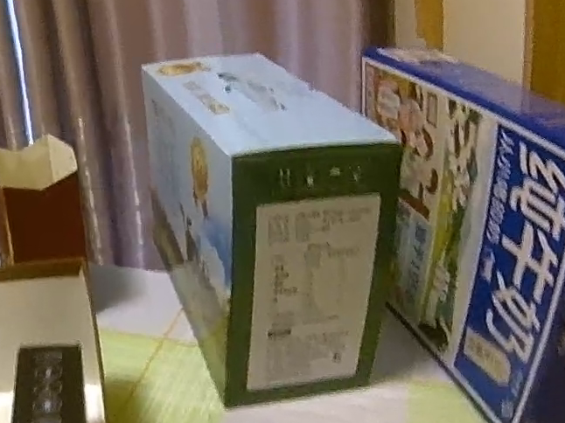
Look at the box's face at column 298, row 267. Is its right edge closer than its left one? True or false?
False
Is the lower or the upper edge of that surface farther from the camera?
Lower
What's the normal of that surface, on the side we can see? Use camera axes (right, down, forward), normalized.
x=0.35, y=0.41, z=-0.84
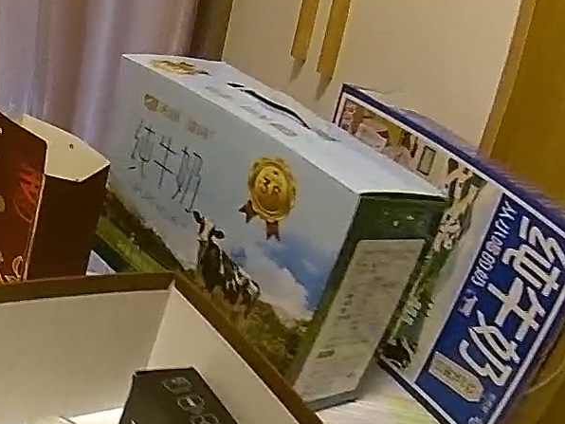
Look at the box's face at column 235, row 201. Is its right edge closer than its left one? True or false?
True
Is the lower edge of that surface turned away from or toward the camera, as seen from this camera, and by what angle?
3° away
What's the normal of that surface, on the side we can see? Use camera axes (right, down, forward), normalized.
x=-0.66, y=0.03, z=-0.75
